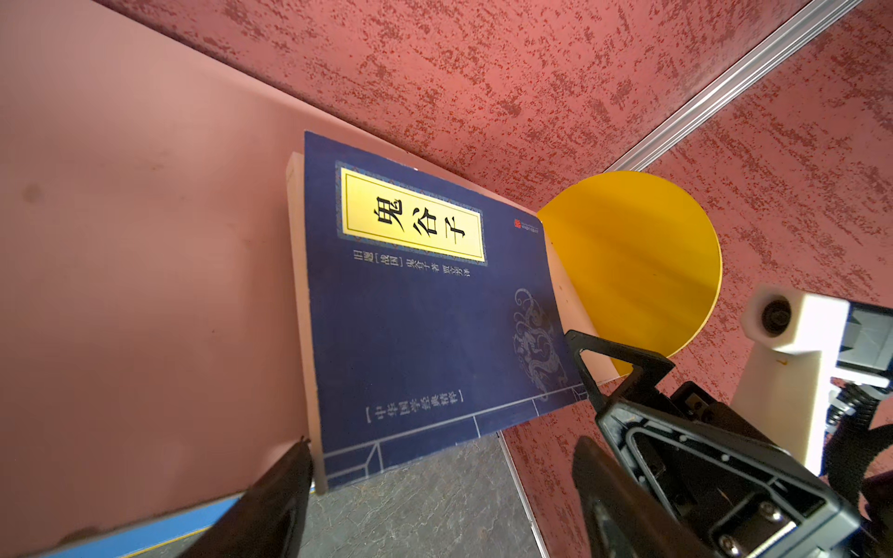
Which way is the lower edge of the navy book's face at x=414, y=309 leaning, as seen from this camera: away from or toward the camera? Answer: Toward.
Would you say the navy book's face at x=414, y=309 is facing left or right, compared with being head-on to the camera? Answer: Right.
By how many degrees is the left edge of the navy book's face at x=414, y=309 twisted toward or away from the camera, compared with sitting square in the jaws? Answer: 40° toward.
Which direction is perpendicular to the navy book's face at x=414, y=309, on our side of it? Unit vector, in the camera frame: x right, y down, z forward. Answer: (0.65, -0.38, -0.66)
